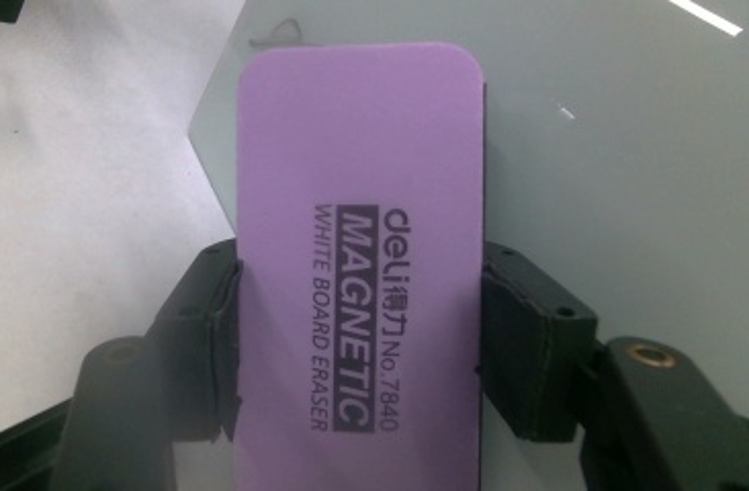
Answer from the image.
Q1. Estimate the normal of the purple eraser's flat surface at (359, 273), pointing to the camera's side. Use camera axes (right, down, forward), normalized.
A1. [0.00, 0.03, -1.00]

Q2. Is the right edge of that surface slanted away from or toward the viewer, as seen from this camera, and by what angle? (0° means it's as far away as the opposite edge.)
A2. Toward by 2 degrees

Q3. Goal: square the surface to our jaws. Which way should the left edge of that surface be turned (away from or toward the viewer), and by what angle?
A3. Turn it toward the viewer by 8 degrees

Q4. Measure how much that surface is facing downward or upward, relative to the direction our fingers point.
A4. Up by 16 degrees

